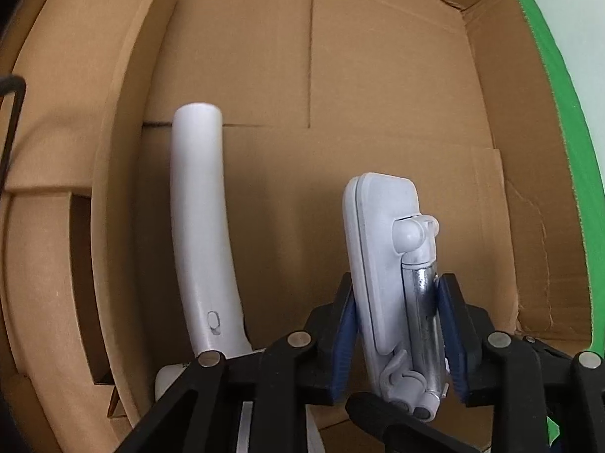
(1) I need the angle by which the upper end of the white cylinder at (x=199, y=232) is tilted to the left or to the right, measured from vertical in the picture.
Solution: 7° left
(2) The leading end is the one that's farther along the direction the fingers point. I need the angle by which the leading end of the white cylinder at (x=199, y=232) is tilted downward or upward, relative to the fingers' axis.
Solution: 65° up
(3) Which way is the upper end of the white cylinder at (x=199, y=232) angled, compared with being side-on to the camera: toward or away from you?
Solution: Away
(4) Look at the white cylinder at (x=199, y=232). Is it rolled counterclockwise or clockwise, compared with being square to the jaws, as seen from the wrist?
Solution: CCW
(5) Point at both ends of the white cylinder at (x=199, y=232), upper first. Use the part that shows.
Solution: (x=195, y=103) and (x=225, y=359)
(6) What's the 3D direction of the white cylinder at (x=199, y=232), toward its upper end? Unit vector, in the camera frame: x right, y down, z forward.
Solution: [-0.18, -0.97, 0.15]
